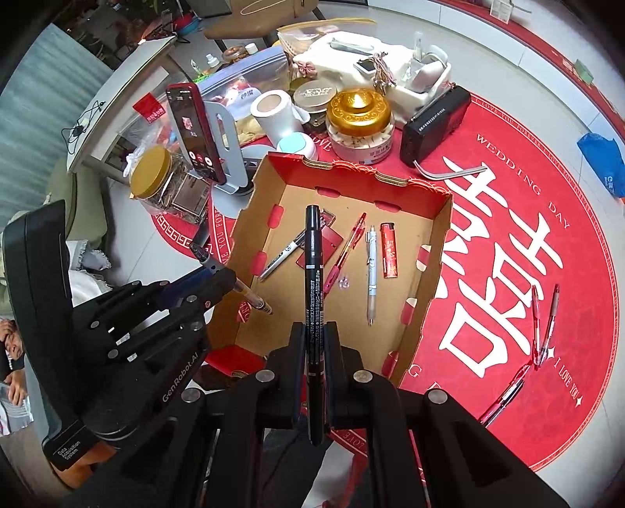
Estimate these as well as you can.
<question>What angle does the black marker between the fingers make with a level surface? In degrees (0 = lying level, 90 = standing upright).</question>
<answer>7°</answer>
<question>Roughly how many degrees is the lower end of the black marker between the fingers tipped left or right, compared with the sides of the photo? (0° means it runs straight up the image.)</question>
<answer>Right by 1°</answer>
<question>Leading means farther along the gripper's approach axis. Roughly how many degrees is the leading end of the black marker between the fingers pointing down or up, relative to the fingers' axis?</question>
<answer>Up by 74°</answer>
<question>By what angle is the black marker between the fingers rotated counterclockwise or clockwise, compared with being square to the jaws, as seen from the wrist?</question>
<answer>Counterclockwise by 1°</answer>
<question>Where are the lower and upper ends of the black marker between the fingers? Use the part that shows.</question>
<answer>317,445 and 311,205</answer>
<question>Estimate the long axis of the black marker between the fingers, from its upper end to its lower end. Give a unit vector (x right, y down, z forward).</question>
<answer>(0.02, 1.00, -0.08)</answer>
